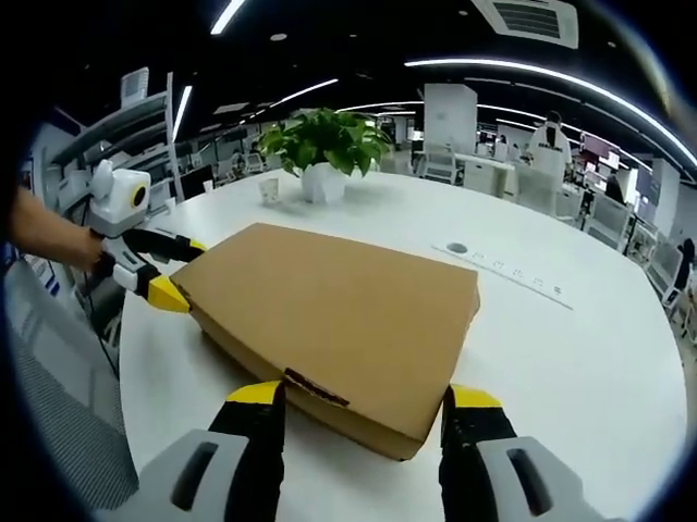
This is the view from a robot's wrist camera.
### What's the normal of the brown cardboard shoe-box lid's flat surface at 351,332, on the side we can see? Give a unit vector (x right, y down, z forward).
x=-0.06, y=-0.84, z=-0.53

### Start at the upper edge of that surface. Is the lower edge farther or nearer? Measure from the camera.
Nearer.

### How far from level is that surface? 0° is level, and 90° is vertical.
1 deg.

